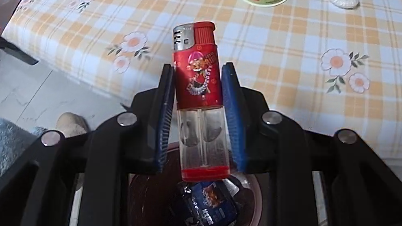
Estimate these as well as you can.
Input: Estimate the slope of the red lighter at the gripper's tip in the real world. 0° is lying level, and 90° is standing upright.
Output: 21°.
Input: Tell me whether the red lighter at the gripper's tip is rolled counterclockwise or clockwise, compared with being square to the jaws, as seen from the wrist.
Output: Counterclockwise.
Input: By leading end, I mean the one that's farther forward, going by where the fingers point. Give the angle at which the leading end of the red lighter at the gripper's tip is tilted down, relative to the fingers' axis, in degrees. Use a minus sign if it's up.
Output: -48
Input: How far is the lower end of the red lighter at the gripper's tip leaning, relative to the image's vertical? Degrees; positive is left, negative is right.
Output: -7
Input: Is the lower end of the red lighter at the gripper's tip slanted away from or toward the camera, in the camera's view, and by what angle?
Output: 6° toward.
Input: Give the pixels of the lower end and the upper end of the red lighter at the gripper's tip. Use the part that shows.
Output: (210, 180) and (191, 22)
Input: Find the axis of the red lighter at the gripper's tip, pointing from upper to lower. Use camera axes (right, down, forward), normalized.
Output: (0.12, 0.99, -0.06)
